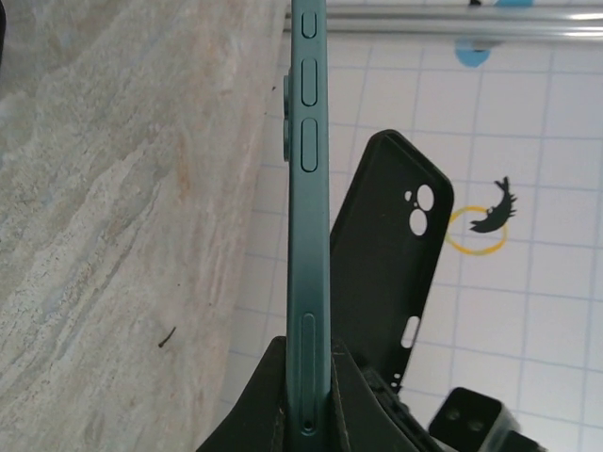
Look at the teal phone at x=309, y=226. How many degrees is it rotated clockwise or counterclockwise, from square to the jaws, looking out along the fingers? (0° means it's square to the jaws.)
clockwise by 1°
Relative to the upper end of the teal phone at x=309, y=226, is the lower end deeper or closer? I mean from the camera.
closer
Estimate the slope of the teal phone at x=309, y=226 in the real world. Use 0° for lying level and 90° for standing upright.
9°
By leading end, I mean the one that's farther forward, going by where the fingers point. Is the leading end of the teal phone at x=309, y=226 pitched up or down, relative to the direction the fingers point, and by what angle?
up by 51°
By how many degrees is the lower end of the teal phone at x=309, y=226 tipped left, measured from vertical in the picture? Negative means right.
0
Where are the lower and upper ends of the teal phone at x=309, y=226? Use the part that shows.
x=308, y=451 and x=310, y=0
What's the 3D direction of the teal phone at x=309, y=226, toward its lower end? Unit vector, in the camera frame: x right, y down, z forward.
x=-0.01, y=0.98, z=-0.20
